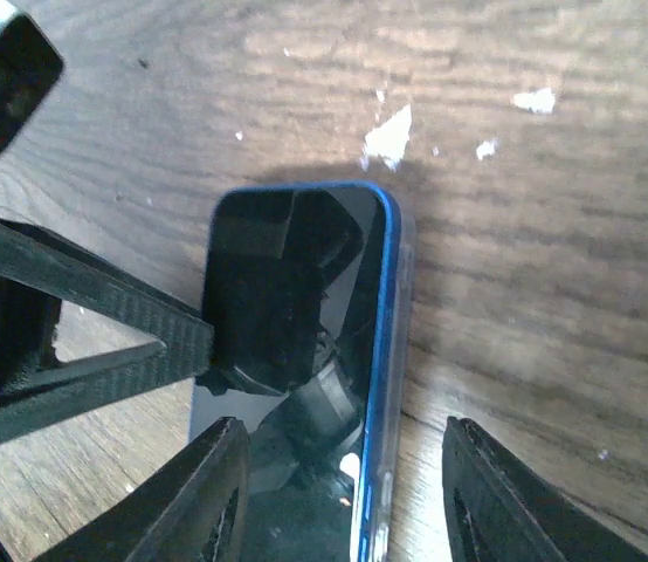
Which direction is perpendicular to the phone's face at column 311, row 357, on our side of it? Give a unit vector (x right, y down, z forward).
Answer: (-0.58, -0.08, -0.81)
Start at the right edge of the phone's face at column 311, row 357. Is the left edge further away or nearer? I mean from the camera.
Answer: Further away
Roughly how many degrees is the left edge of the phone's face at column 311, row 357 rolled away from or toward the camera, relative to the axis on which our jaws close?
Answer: Away from the camera by 33°
